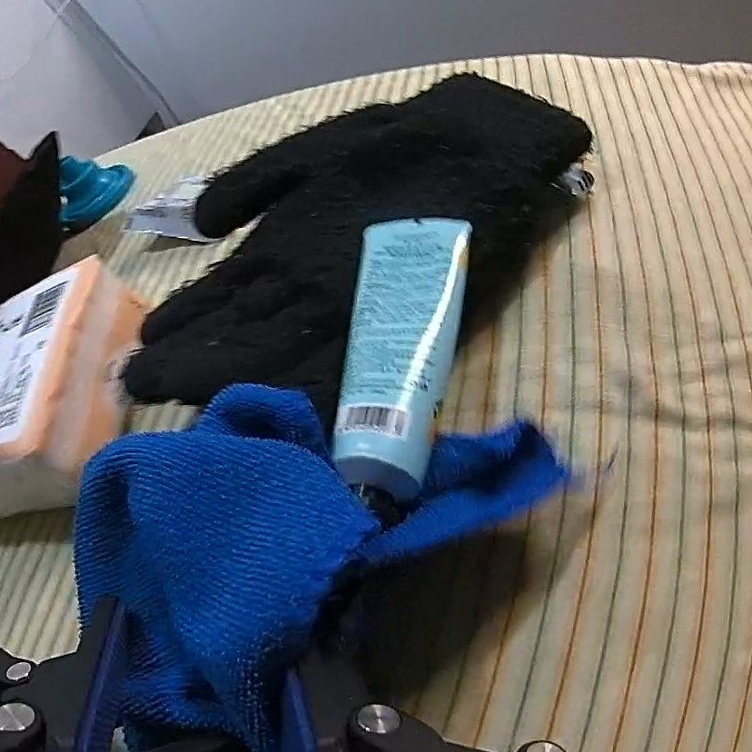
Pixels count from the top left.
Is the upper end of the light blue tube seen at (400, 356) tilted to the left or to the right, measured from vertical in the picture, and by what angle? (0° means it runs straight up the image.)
right by 8°
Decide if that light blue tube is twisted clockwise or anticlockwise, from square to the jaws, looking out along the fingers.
clockwise
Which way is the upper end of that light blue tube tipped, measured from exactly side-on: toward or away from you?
away
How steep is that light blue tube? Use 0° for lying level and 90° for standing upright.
0°
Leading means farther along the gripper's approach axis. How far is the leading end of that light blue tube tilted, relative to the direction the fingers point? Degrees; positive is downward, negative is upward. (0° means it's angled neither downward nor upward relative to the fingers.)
-54
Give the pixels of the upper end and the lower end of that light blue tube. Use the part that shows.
(415, 212) and (375, 499)
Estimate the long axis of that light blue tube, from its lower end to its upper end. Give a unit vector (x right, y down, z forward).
[0.15, -0.82, 0.55]
